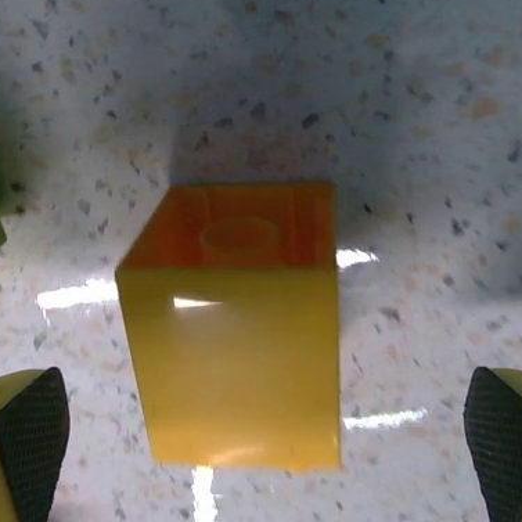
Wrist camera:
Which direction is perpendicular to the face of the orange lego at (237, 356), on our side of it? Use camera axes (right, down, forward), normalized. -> [-0.09, 0.51, -0.86]
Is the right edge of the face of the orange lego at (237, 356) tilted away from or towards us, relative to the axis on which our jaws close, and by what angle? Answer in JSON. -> {"direction": "towards", "degrees": 5}
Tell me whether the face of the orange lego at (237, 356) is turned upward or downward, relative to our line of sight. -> down
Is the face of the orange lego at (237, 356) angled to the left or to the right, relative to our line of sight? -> left
